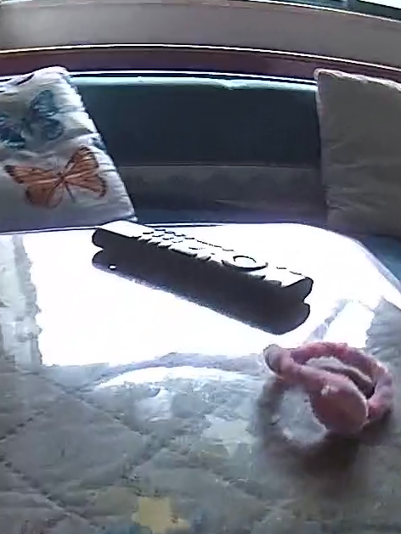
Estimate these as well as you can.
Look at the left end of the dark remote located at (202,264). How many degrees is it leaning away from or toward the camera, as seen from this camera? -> 36 degrees away.
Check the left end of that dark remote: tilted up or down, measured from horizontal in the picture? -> Up.
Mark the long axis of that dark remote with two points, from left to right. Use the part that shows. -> (94,232) and (308,300)
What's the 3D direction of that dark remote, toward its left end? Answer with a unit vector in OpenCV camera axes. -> [-0.79, -0.25, 0.57]
